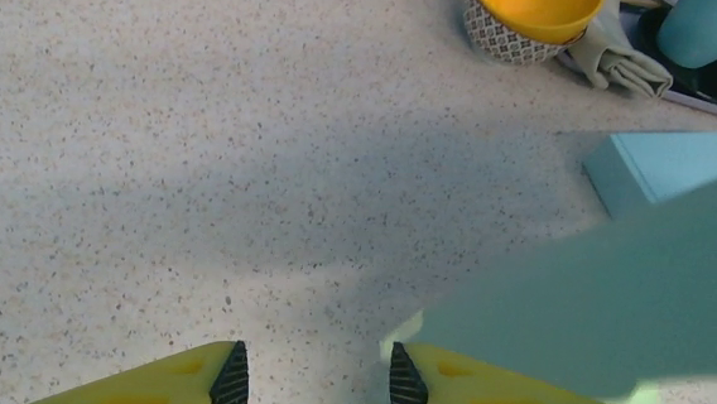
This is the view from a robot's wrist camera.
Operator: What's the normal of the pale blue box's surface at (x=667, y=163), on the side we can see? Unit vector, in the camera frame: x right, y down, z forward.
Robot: [0.26, -0.49, -0.83]
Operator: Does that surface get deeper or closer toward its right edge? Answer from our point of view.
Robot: deeper
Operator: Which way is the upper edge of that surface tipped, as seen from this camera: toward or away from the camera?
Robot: away from the camera
